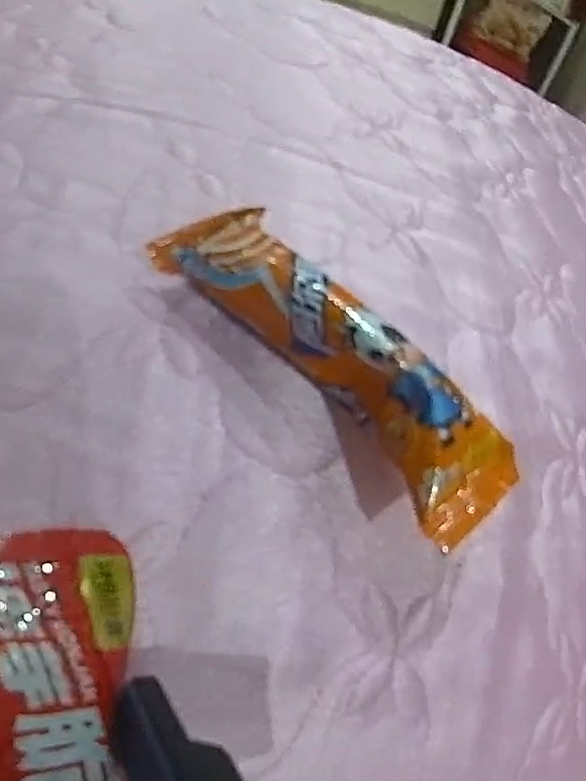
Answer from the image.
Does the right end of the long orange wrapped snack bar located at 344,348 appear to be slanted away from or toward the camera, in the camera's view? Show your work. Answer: Ends: right 500,503; left 167,216
Axis, left to right (right, down, forward): [0.72, 0.63, -0.30]
Result: Toward the camera.
